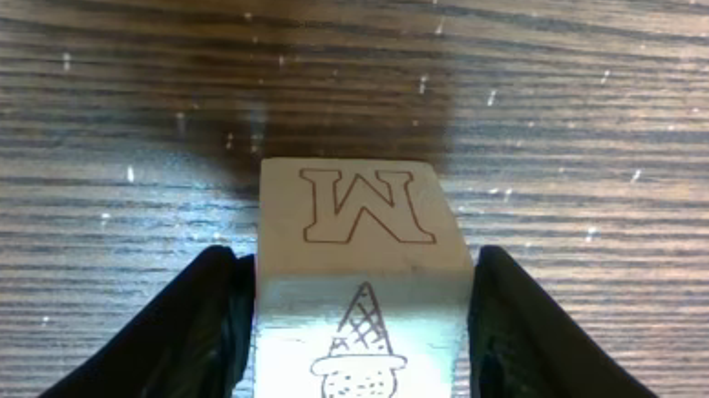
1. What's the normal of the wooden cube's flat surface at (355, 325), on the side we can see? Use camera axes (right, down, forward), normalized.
(0.10, 0.50, -0.86)
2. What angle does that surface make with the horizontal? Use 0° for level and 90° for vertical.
4 degrees
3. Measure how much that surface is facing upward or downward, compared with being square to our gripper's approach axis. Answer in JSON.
{"direction": "up", "degrees": 8}
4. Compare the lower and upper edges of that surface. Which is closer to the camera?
upper
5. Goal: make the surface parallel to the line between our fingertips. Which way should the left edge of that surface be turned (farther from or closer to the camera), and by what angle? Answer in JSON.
{"turn": "farther", "degrees": 4}
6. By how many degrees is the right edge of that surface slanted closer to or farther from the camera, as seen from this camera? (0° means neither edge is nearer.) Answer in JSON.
{"direction": "farther", "degrees": 7}
